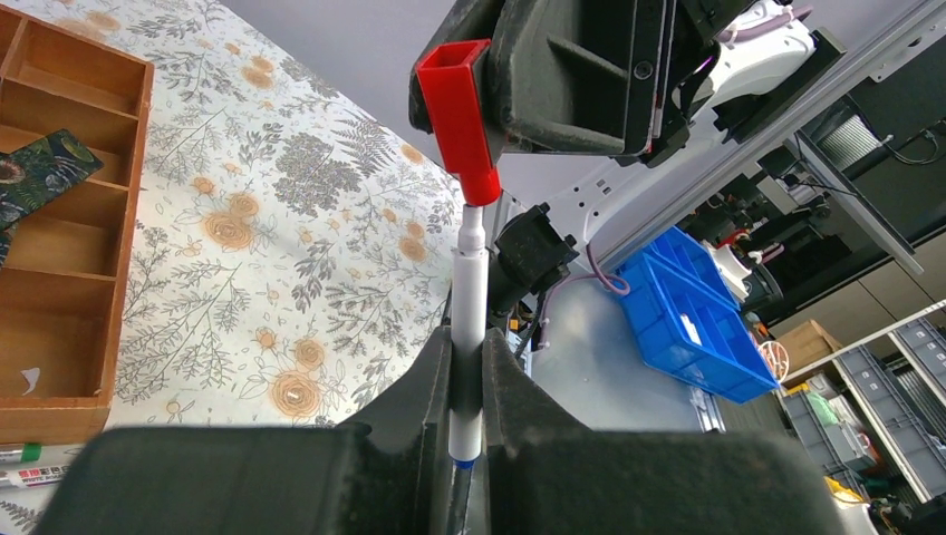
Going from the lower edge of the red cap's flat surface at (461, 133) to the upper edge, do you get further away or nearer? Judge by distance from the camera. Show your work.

Normal (right, down, forward): [-0.25, 0.71, -0.66]
Result: nearer

